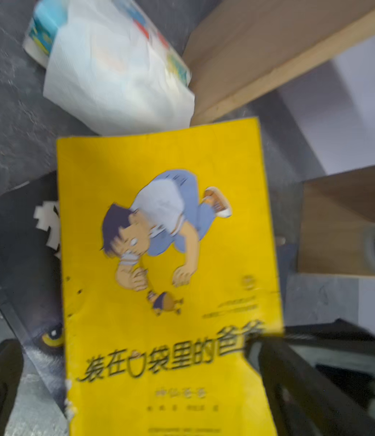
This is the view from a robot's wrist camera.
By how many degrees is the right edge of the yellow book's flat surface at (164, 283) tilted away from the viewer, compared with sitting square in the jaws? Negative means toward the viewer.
-6
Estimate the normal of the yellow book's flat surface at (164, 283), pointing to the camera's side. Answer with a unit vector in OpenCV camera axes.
[0.12, -0.08, -0.99]
